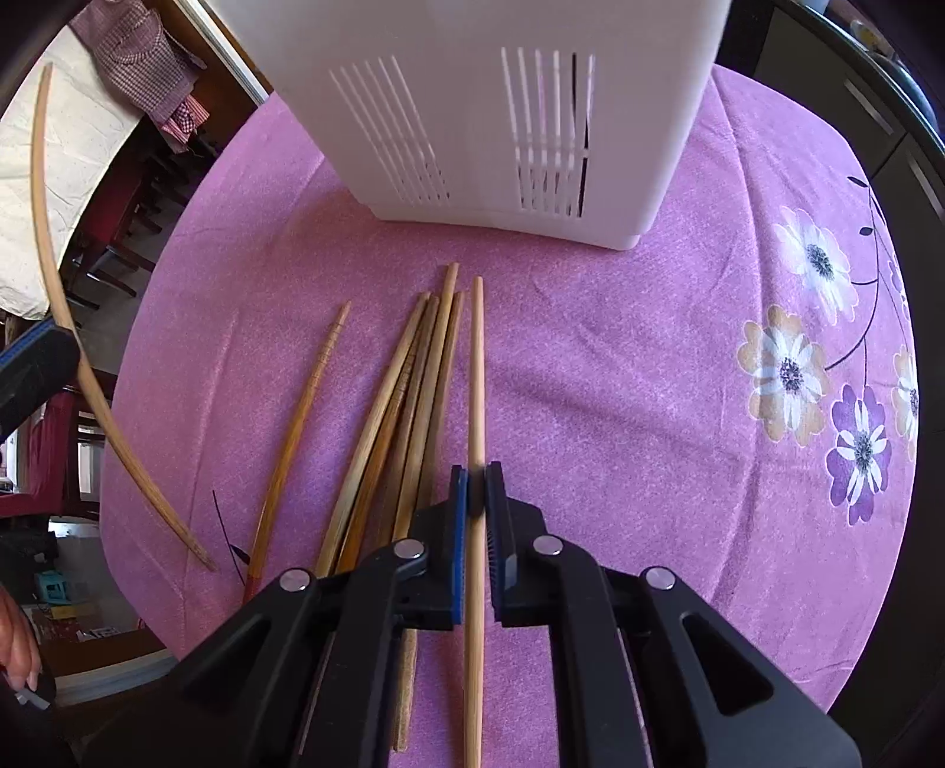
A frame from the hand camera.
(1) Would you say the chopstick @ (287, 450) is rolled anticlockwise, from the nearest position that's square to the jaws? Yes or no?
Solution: no
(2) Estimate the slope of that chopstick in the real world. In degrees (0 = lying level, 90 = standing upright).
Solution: 0 degrees
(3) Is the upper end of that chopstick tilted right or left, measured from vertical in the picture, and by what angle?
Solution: 18 degrees right
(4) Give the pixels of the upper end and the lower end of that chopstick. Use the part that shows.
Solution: (349, 300) and (247, 605)
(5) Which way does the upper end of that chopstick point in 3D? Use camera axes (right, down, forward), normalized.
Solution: [0.36, -0.92, 0.13]
